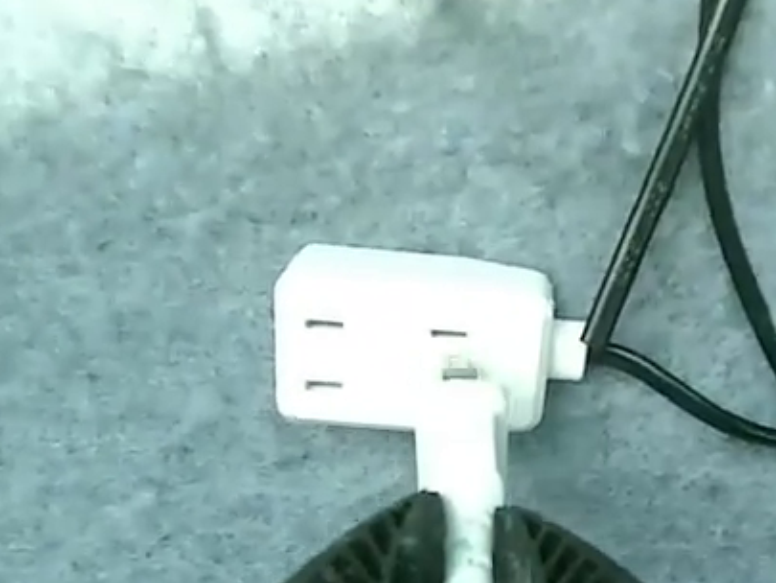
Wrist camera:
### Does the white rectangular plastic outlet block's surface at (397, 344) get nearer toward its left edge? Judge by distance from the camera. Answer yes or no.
no

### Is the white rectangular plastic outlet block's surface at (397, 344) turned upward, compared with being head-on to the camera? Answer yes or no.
no

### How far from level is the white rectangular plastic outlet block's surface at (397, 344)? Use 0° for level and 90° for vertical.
1°

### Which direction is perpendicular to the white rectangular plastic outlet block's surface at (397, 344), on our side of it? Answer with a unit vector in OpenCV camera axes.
x=-0.18, y=0.31, z=-0.94

